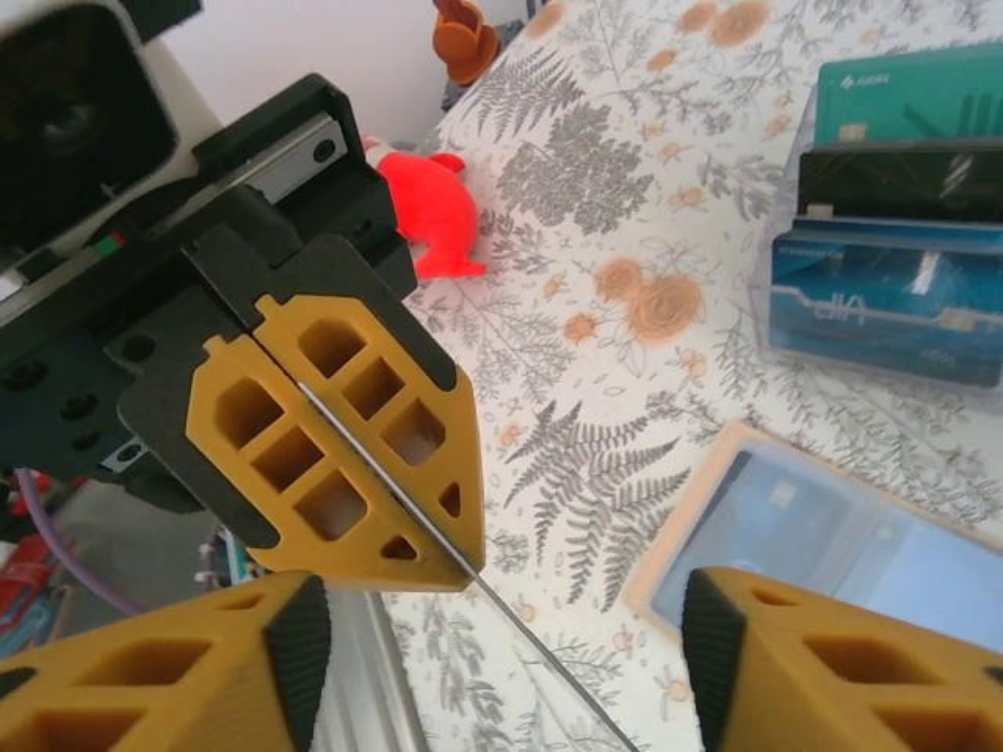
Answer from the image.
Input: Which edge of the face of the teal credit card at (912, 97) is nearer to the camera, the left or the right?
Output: right
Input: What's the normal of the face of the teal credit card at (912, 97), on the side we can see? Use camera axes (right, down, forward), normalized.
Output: (-0.74, 0.28, -0.62)
